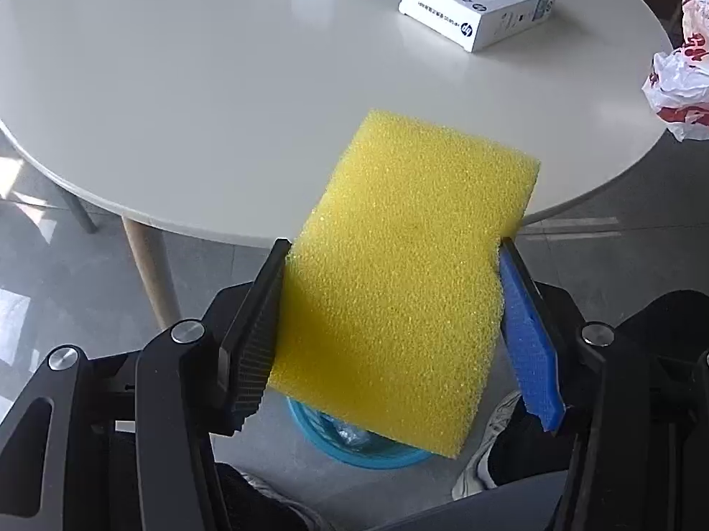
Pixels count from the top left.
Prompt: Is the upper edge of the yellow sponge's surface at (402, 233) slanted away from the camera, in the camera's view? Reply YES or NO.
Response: YES

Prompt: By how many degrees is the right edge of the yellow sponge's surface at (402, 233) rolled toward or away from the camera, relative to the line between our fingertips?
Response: 2° away

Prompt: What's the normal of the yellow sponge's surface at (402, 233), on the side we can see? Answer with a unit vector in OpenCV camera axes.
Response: [-0.03, -0.40, -0.92]

